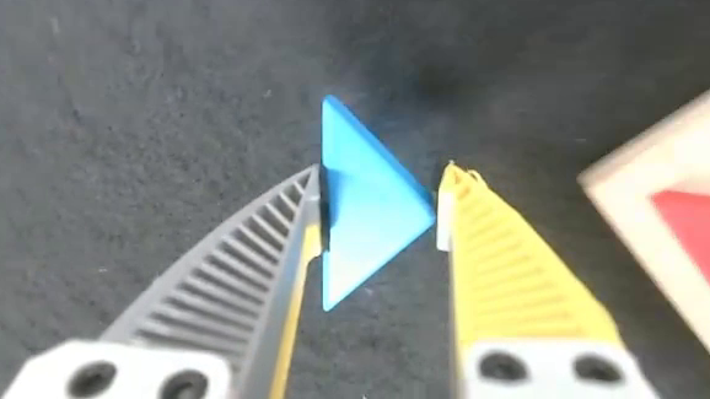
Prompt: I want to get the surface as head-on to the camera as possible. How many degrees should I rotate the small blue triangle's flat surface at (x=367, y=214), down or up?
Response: Turn it 21° up.

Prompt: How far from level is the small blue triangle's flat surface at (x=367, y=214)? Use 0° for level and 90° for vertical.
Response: 10°.

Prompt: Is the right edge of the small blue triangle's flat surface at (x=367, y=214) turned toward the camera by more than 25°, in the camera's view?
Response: Nope.

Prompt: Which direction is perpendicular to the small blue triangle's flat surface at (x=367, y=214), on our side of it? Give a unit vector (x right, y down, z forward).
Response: x=-0.25, y=0.32, z=-0.91

